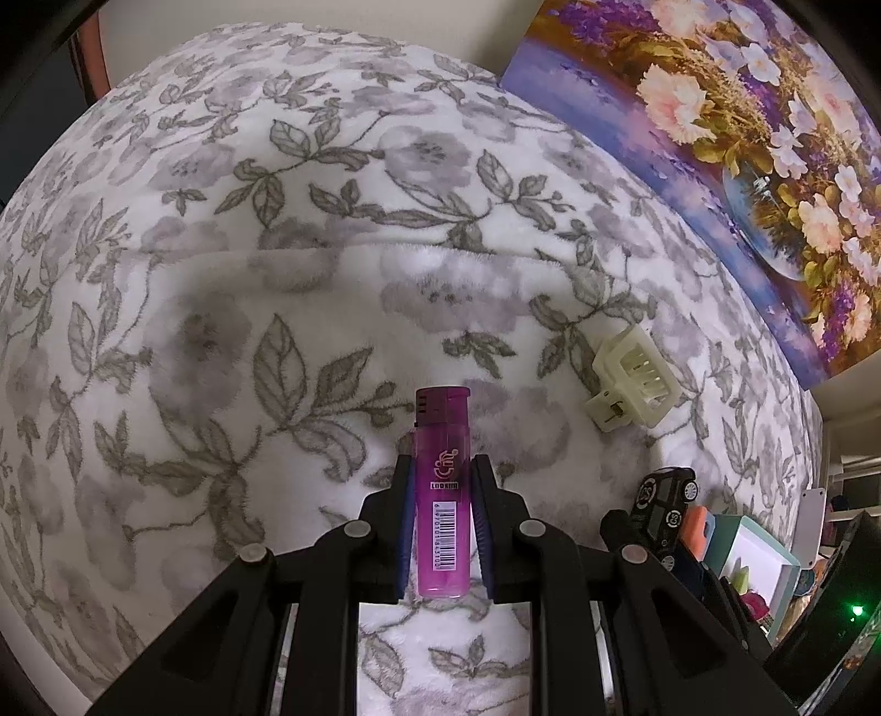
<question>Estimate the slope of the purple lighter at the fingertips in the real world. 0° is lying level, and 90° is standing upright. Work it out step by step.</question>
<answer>Ends: upper x=440, y=386; lower x=444, y=597
Axis, lower to upper (right, down, forward): (-0.02, -0.95, 0.30)
Up: (0.23, -0.28, -0.93)
Result: 1°</answer>
